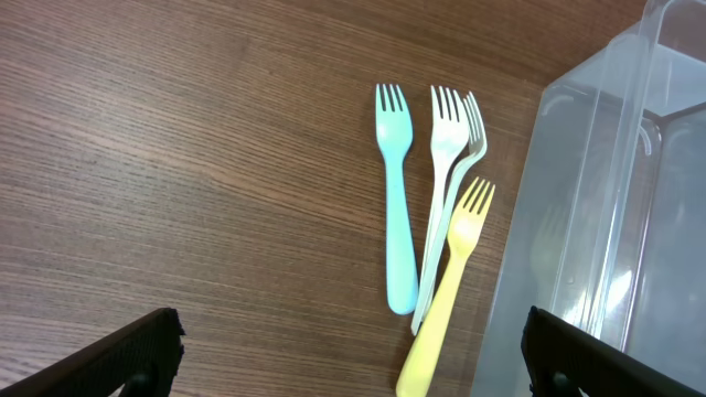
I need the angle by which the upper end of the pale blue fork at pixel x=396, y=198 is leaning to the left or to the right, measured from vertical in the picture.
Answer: Left by 2°.
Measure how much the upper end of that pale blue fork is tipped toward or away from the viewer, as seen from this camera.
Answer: Away by 3°.
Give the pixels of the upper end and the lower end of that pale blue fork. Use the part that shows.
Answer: x=391, y=83 and x=401, y=313
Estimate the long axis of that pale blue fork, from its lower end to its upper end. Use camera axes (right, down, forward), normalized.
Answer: (-0.04, -1.00, 0.05)
